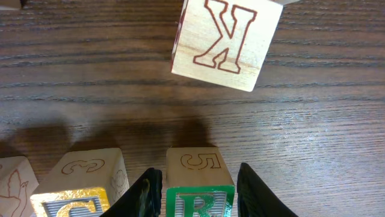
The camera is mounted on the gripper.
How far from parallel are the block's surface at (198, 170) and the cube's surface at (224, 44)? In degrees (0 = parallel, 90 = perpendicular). 88 degrees.
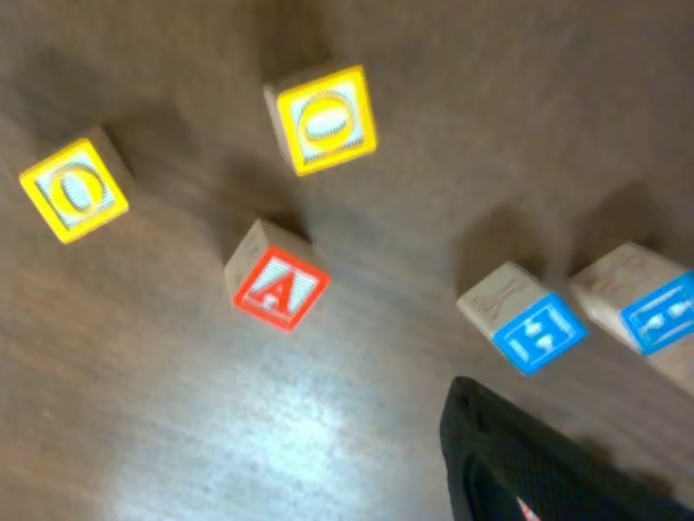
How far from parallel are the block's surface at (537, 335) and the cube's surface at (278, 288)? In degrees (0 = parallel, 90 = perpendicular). 1 degree.
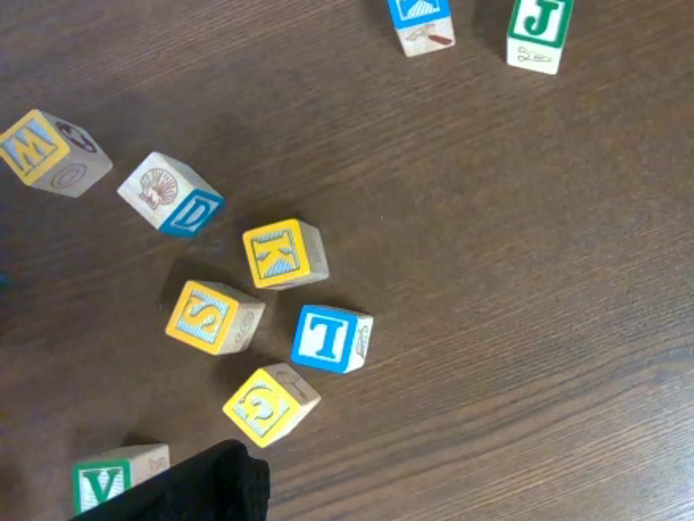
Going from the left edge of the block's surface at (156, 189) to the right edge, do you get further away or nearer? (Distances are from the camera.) Nearer.
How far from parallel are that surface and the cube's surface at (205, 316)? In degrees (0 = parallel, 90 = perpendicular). 1 degree.
